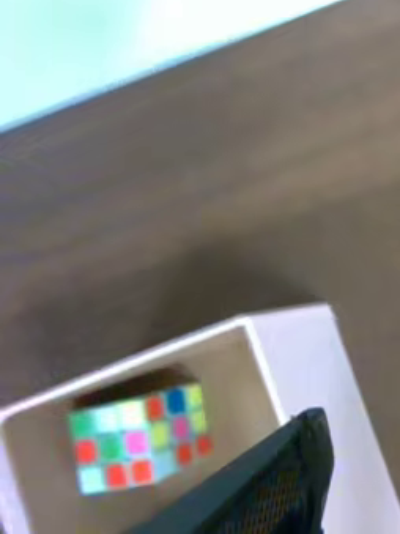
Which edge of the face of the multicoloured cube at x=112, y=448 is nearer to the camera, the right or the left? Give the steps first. Normal (right, down, forward): x=-0.58, y=0.00, z=-0.82
Result: right
